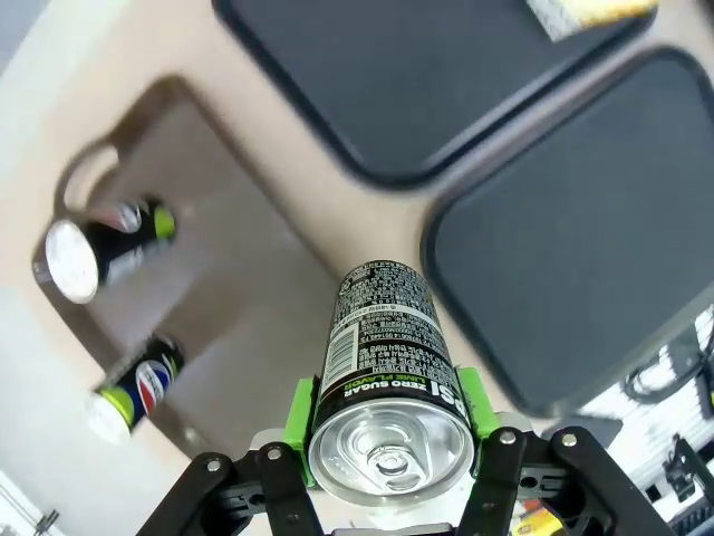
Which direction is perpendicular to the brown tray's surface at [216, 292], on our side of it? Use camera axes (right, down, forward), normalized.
x=-0.07, y=0.33, z=-0.94

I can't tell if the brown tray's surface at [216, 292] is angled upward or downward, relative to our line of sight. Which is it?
Down

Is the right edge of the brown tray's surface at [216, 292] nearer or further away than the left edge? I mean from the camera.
Nearer

